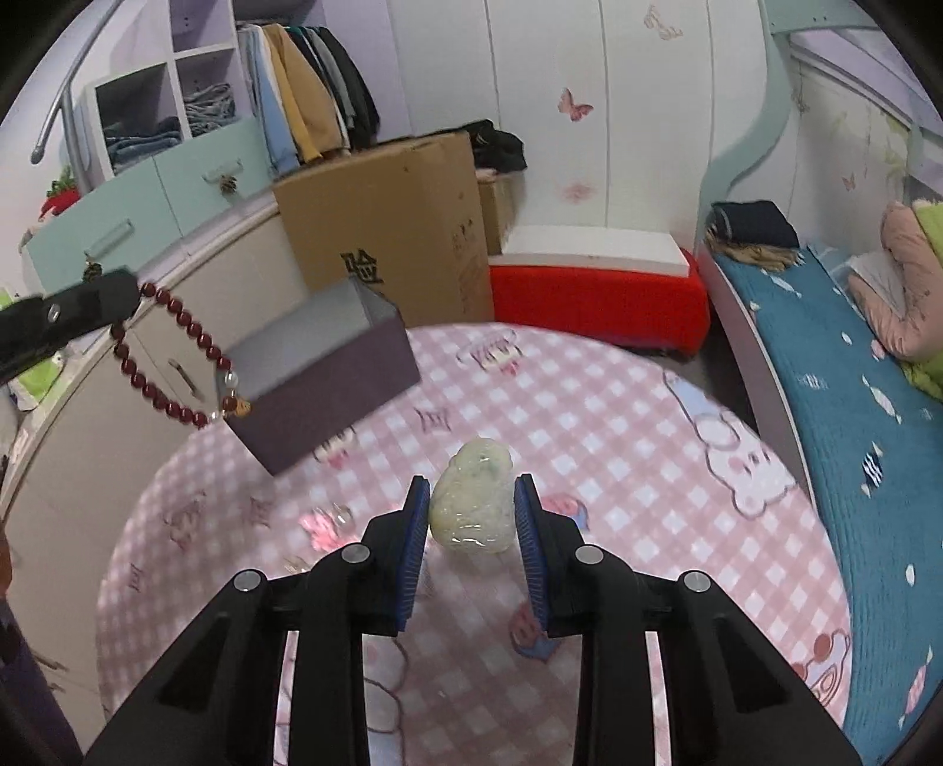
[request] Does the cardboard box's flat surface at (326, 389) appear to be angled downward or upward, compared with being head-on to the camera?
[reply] down
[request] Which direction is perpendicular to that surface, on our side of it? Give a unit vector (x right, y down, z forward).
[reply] x=0.61, y=0.47, z=-0.64
